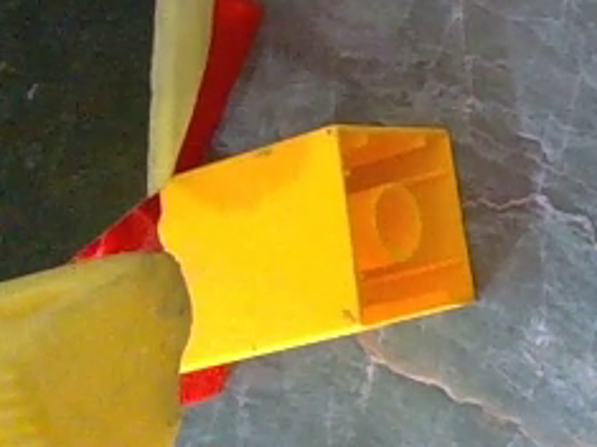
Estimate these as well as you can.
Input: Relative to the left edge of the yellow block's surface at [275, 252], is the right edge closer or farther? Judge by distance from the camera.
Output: Closer
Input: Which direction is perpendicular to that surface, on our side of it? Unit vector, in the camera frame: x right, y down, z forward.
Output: x=-0.67, y=0.01, z=-0.74
